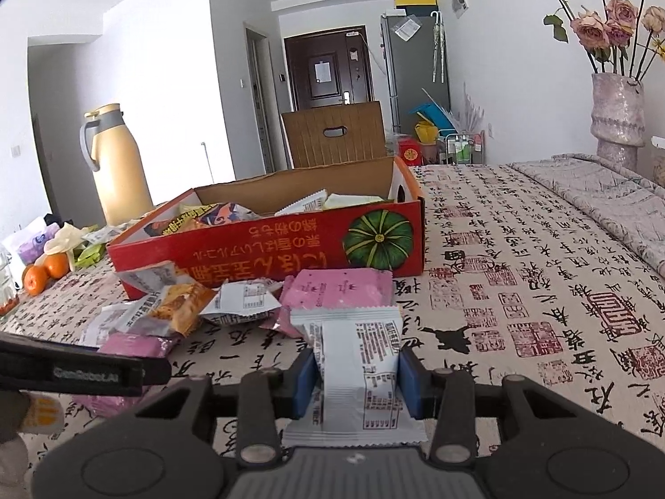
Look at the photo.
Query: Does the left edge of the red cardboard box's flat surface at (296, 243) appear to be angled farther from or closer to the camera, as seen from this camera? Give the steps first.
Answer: Normal (right, down, forward): (-0.07, 0.47, -0.88)
Result: farther
